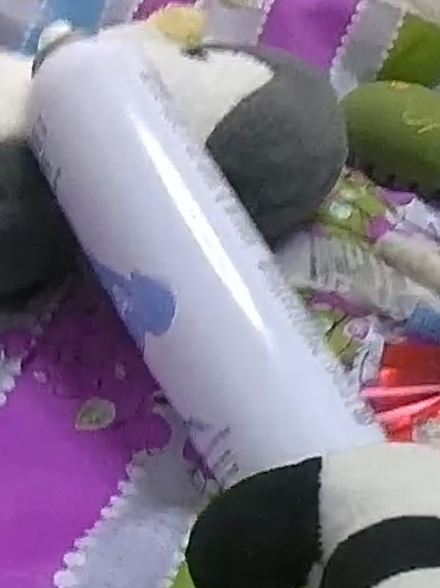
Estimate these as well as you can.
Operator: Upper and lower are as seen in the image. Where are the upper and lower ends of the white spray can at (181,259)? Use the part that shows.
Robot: (64,32) and (310,484)
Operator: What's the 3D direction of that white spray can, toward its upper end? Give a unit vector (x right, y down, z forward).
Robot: (-0.47, -0.82, 0.34)
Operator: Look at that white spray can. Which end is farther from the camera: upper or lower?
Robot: The upper end
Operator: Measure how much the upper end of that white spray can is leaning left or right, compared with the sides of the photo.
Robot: Left by 29°
